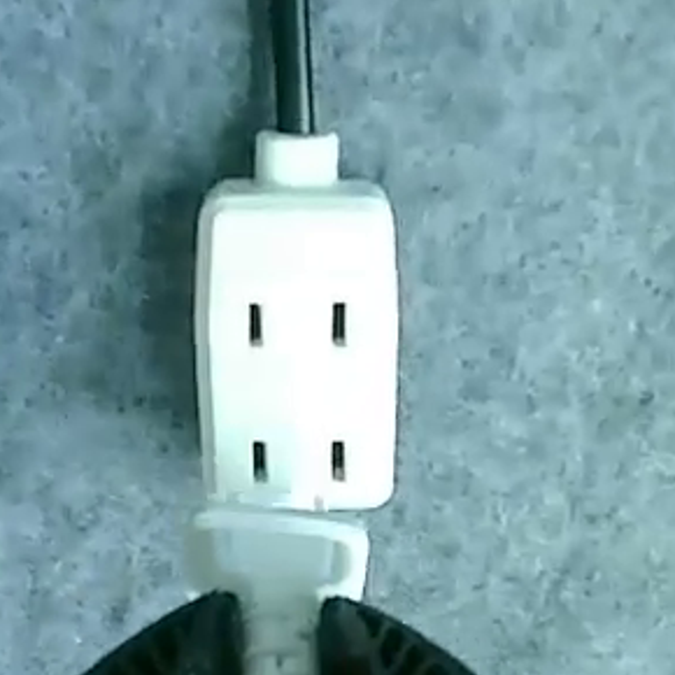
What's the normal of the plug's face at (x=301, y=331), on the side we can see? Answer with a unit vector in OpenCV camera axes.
[0.13, -0.12, -0.98]
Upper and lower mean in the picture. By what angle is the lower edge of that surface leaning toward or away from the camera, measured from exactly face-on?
toward by 7°
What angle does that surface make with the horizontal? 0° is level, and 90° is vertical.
26°
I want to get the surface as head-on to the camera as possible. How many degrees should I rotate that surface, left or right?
turn it left by 6°
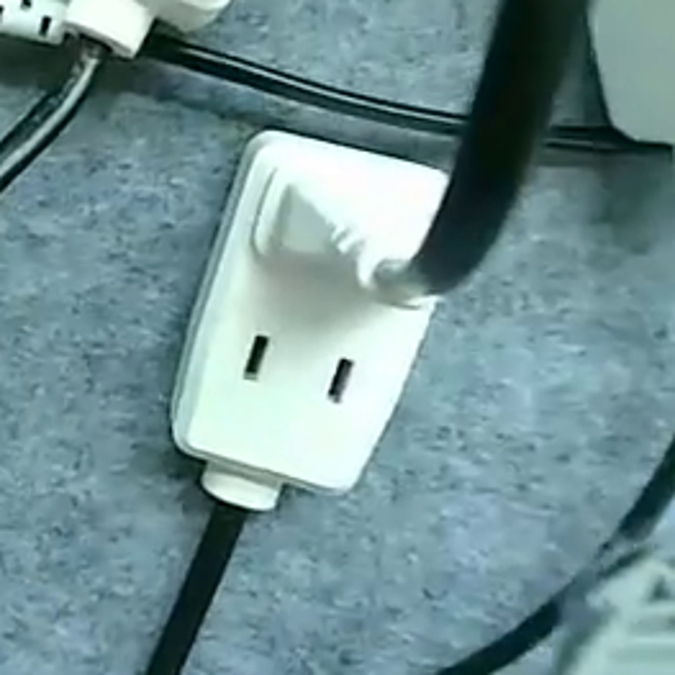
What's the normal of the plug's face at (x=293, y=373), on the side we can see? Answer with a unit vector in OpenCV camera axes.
[0.19, 0.28, -0.94]
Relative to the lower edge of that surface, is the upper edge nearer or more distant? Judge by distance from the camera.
nearer
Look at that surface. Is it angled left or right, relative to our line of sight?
right
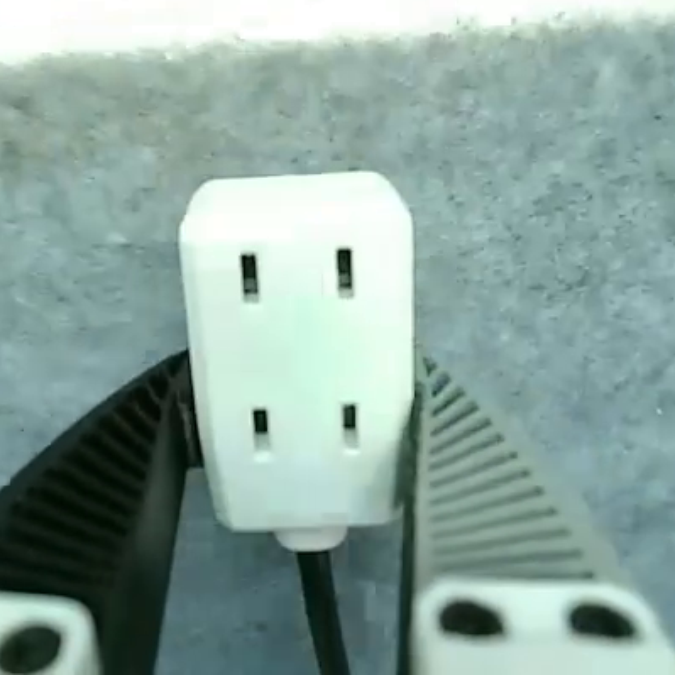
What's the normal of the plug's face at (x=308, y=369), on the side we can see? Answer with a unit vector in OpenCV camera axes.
[0.07, 0.42, -0.91]
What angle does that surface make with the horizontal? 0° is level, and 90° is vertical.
4°
